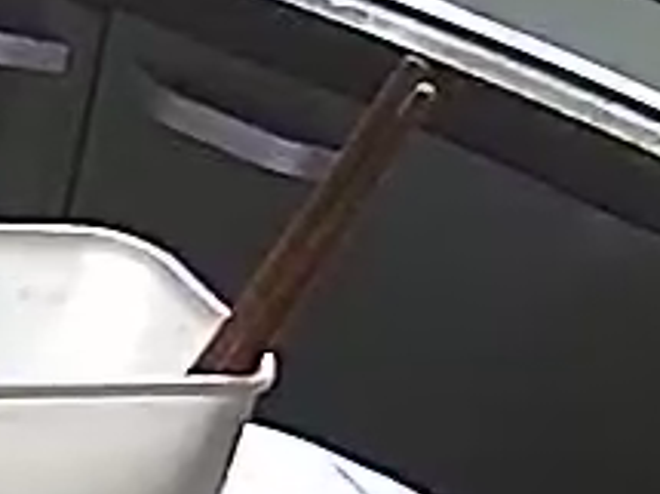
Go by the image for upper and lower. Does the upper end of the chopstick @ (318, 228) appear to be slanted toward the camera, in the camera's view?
yes
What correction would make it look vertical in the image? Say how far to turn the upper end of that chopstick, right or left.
turn it 34° left
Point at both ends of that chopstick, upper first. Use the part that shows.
(424, 67) and (207, 388)
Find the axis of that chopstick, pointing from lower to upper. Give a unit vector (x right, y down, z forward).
[0.58, -0.79, -0.22]
